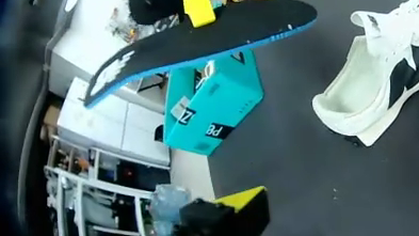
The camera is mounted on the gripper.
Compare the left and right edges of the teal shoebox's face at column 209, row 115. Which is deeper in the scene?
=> The right edge
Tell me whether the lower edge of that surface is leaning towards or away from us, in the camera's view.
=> Away from us
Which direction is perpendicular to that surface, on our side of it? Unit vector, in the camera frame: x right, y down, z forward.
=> x=0.11, y=0.74, z=-0.66
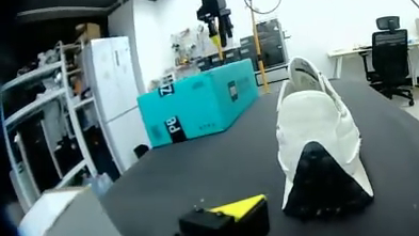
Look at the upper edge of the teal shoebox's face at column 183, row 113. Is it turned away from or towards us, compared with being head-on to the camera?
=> Towards us
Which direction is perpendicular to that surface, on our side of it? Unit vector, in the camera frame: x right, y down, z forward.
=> x=-0.39, y=0.32, z=-0.86
